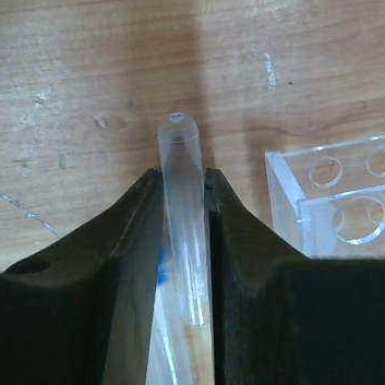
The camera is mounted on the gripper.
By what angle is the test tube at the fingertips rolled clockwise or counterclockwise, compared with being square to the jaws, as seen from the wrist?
CCW by 4°
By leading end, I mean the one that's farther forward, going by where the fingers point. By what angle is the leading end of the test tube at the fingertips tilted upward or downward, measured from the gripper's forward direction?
up by 61°
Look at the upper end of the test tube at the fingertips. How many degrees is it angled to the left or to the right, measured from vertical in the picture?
left by 4°
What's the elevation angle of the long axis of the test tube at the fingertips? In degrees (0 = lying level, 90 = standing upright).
1°
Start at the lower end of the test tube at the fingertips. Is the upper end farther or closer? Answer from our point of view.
closer
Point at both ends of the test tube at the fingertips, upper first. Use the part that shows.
column 178, row 112 and column 194, row 325
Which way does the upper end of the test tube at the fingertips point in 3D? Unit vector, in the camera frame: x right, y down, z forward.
(-0.06, -0.87, -0.49)
